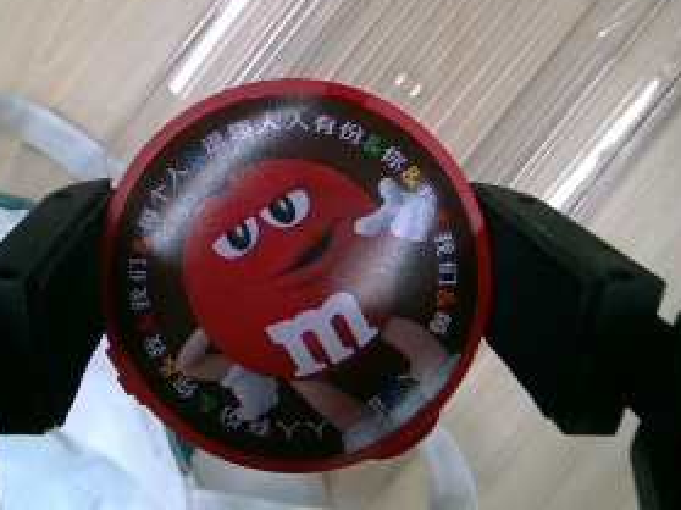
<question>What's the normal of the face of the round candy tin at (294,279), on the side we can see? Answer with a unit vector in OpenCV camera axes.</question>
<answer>(0.13, 0.06, -0.99)</answer>
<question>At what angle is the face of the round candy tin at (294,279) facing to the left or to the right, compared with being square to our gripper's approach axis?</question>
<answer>2 degrees left</answer>
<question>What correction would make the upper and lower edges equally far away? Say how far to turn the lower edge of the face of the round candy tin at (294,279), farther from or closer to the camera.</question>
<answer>turn it 6 degrees closer to the camera</answer>
